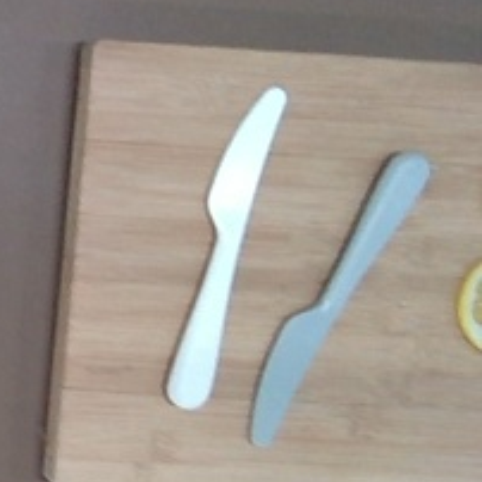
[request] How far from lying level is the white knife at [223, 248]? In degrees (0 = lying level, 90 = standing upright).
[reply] 0 degrees
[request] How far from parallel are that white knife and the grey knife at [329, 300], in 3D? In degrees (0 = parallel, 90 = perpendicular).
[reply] 18 degrees
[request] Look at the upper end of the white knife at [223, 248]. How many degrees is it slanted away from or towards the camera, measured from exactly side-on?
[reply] 0 degrees
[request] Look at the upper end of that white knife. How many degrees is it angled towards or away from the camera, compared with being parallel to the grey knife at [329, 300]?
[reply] 7 degrees towards
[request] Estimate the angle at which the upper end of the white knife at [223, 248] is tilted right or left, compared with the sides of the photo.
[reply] 13 degrees right
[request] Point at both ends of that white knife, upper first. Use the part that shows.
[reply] [261, 84] and [185, 408]
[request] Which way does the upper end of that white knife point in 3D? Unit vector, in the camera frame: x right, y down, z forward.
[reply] x=0.21, y=-0.98, z=0.00
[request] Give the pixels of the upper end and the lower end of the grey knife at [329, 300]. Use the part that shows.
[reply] [420, 153] and [244, 438]
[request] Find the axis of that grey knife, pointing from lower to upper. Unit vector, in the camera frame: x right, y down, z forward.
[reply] x=0.47, y=-0.87, z=0.13
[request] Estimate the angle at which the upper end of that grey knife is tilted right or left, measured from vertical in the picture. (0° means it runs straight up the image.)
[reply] 32 degrees right
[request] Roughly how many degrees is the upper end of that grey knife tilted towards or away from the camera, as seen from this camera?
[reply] 7 degrees away
